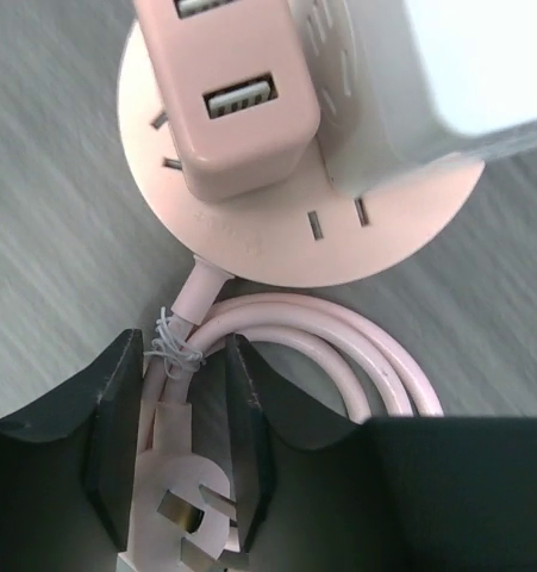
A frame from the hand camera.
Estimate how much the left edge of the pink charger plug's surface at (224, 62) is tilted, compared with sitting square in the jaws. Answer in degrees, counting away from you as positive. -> 3
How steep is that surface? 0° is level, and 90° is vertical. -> 3 degrees
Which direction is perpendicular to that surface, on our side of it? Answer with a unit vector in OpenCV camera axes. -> (0.10, 0.12, -0.99)
